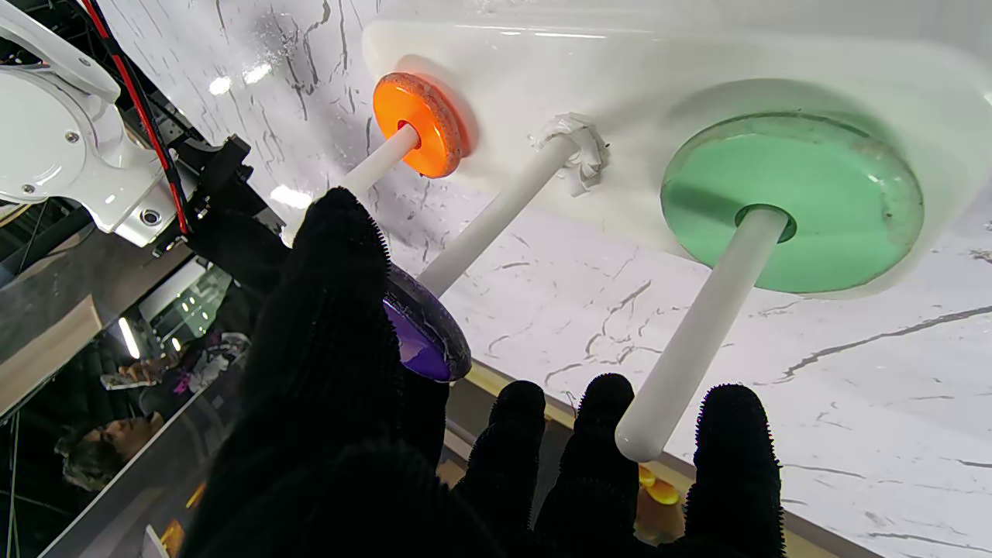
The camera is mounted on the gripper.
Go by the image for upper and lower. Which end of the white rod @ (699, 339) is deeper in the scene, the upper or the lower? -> upper
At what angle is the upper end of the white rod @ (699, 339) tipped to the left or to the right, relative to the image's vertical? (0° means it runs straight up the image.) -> 30 degrees right
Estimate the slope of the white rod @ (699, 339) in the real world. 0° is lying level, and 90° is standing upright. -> 88 degrees
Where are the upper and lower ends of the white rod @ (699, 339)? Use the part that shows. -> (774, 208) and (628, 458)
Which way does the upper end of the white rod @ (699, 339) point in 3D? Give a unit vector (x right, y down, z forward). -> x=0.60, y=-0.71, z=0.36
